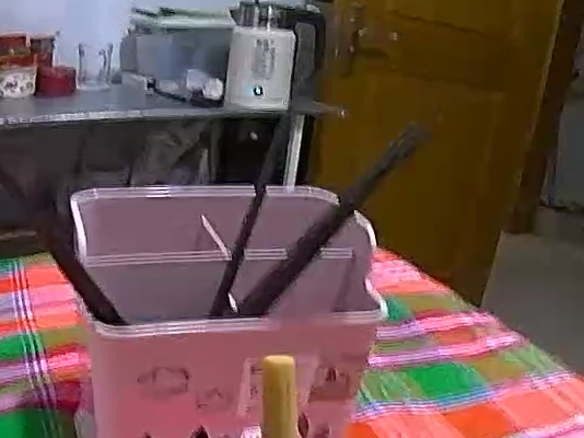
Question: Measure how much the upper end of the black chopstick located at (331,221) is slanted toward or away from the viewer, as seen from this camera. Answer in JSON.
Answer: {"direction": "toward", "degrees": 5}

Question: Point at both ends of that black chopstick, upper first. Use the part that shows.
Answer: (422,126) and (242,320)

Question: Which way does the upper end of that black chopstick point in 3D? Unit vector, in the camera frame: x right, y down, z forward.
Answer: [0.66, -0.75, -0.11]

